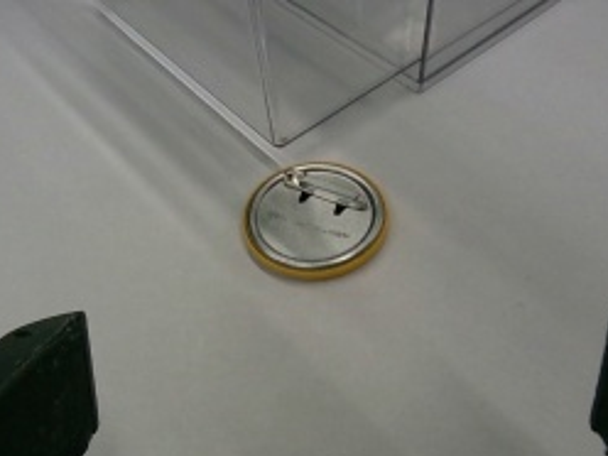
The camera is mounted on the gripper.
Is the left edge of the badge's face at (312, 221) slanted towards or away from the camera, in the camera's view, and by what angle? 4 degrees away from the camera
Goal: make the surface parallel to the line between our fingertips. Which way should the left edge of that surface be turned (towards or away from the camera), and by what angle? turn it 5 degrees towards the camera
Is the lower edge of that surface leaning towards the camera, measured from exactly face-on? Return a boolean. true
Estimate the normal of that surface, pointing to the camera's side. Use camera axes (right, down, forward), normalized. x=-0.07, y=-0.63, z=-0.77
